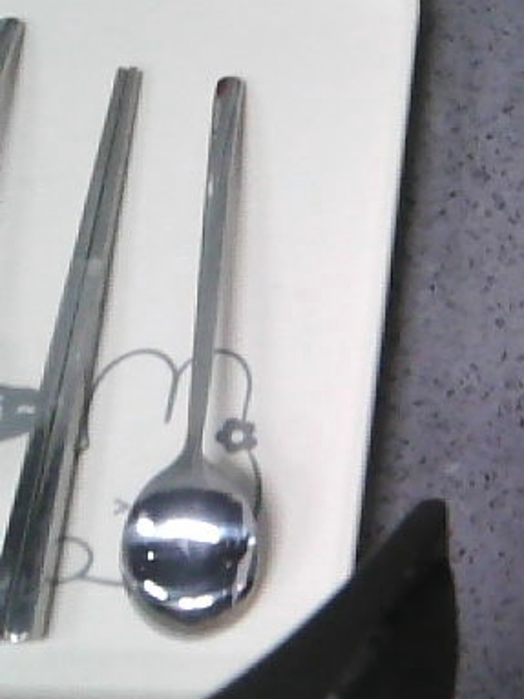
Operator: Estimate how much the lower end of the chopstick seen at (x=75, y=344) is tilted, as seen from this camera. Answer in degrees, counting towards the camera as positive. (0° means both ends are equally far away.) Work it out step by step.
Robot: Ends: lower (x=18, y=641); upper (x=130, y=67)
Axis, upper to lower (right, down, forward): x=-0.10, y=0.94, z=-0.32
Result: 20
